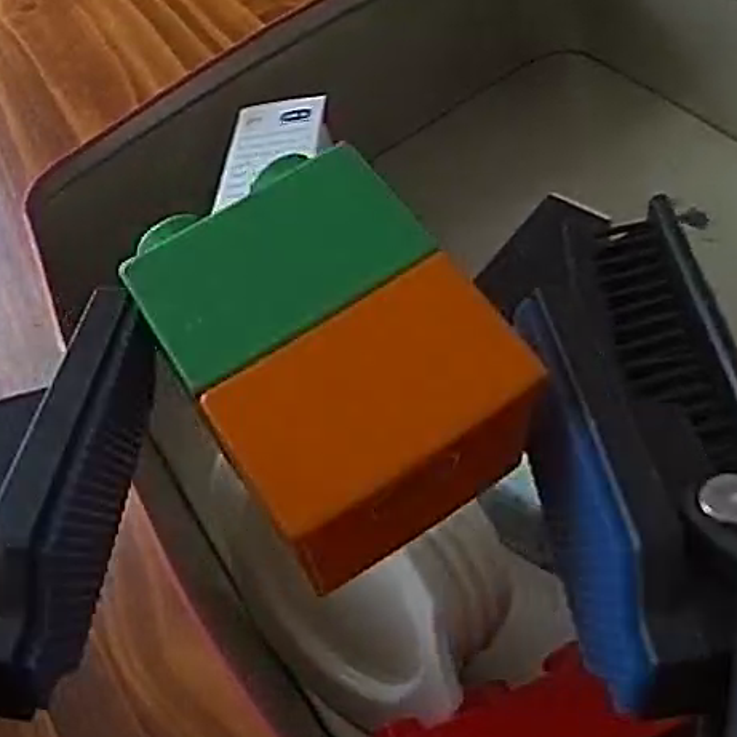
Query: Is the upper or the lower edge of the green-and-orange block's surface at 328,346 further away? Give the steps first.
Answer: Normal (right, down, forward): x=-0.05, y=-0.43, z=-0.90
Result: upper
